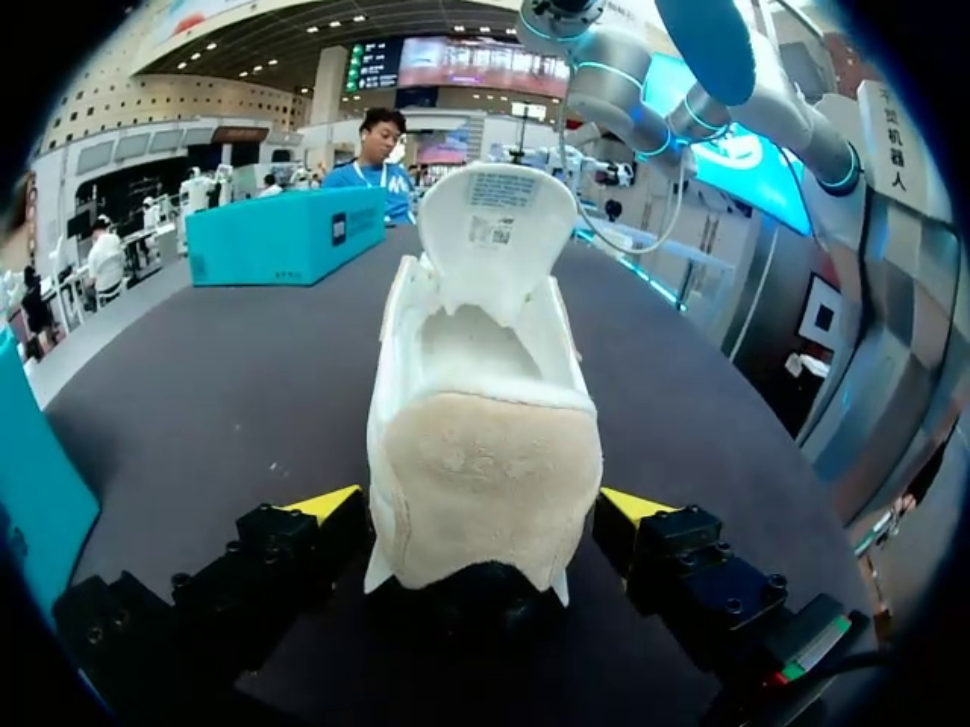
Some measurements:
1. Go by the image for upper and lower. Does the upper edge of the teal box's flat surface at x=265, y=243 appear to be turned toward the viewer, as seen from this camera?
Yes
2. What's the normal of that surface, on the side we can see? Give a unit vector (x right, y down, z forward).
(-0.02, 0.56, -0.83)
